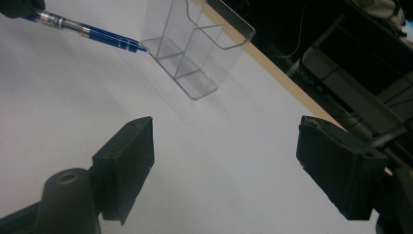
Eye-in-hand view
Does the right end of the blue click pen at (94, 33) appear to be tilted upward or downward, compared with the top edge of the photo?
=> Down.
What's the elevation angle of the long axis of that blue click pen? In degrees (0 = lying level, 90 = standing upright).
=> 1°.
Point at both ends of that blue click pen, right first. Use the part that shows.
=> (147, 50) and (25, 11)
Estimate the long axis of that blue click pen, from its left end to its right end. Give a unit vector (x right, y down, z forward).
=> (0.92, 0.23, 0.31)
